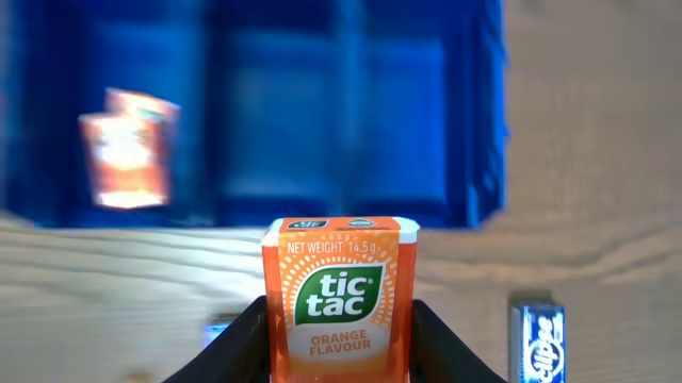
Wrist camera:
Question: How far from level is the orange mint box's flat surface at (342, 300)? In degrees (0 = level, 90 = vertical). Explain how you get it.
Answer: Normal (right, down, forward): x=0.04, y=0.11, z=-0.99
Up: x=0.14, y=-0.05, z=-0.99
Result: 11 degrees

